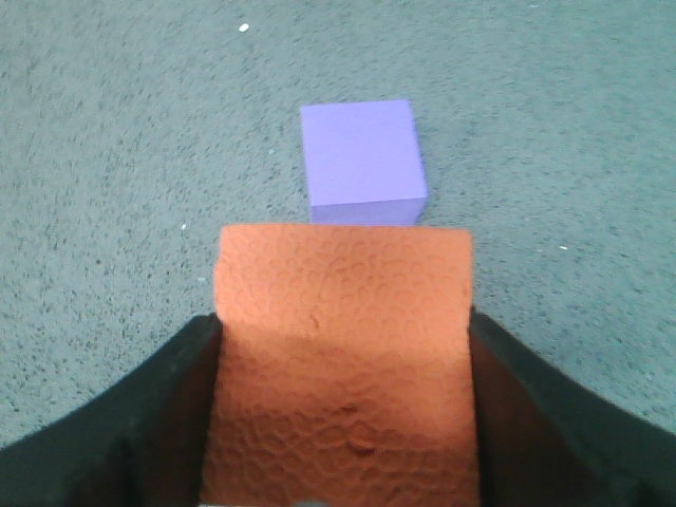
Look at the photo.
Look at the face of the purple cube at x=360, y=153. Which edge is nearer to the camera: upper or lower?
lower
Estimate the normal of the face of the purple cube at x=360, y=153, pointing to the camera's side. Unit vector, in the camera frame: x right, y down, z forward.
(0.03, -0.34, -0.94)
